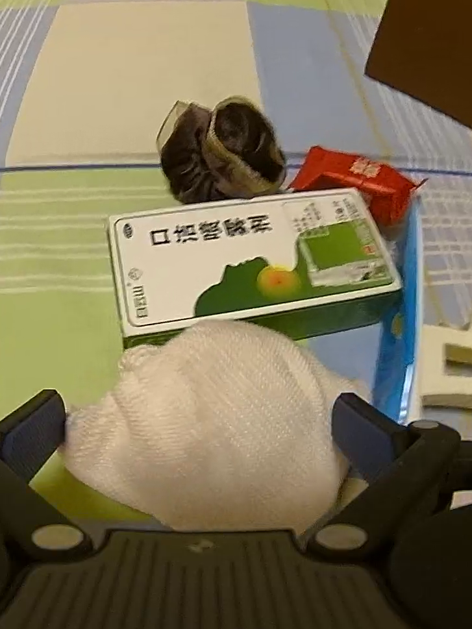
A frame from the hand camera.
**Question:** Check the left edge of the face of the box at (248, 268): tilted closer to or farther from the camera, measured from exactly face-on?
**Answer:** Closer.

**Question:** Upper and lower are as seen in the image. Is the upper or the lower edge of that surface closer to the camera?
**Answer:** Lower.

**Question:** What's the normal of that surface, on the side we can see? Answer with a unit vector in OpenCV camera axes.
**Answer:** x=0.13, y=-0.43, z=-0.89

